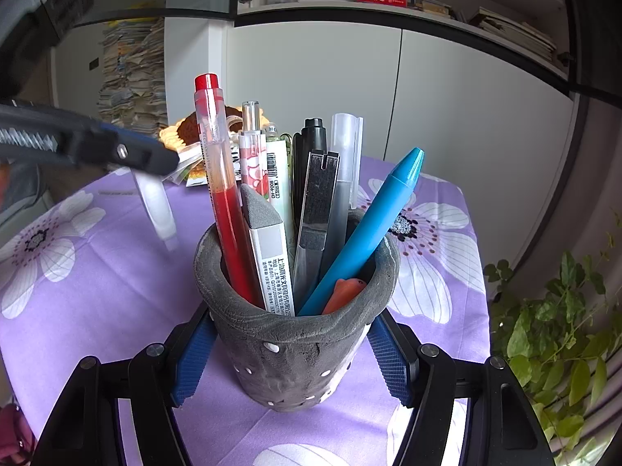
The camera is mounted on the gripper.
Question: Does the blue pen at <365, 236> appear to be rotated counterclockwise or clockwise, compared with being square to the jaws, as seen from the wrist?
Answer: clockwise

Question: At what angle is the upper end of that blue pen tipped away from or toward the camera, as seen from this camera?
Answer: 14 degrees toward

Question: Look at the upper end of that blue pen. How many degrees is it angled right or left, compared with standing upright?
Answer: 21 degrees right

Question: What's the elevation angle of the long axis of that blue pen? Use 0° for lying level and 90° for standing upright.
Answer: 60 degrees

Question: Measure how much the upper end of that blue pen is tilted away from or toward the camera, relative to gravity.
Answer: 23 degrees away

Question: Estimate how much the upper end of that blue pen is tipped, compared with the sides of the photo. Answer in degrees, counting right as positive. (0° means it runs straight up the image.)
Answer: 35

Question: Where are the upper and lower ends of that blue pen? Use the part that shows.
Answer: <421, 150> and <302, 319>

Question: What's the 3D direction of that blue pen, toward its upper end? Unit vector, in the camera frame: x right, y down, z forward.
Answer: x=0.51, y=-0.80, z=-0.31

